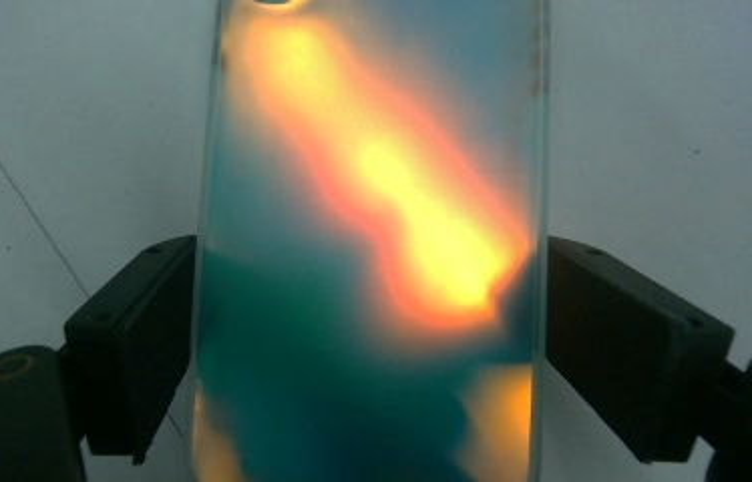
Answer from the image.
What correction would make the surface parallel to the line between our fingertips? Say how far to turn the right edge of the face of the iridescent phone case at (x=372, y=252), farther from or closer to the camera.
Turn it 1° farther from the camera
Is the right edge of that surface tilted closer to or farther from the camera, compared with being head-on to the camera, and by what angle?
6° farther from the camera
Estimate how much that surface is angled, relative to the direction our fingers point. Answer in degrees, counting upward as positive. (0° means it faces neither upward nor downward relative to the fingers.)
22
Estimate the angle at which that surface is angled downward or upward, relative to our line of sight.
3° upward
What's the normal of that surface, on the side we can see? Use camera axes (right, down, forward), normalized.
(0.11, -0.08, -0.99)
